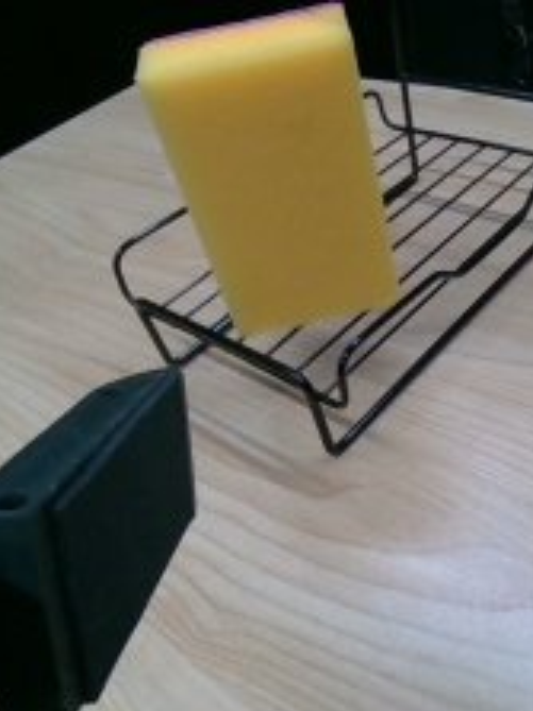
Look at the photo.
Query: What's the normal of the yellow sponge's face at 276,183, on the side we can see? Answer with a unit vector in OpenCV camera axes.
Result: x=0.01, y=0.62, z=-0.78
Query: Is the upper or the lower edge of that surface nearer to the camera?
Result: the upper edge
